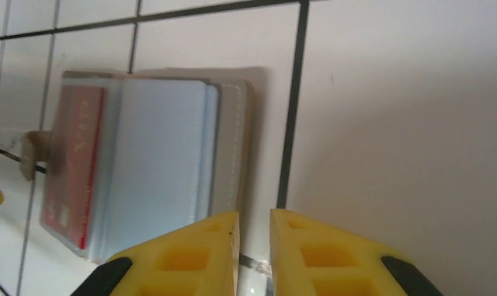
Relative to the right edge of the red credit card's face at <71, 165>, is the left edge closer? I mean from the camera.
no
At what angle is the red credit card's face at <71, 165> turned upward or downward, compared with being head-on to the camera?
upward by 1 deg
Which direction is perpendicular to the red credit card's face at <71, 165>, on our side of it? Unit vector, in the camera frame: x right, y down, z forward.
[-0.58, -0.01, -0.81]
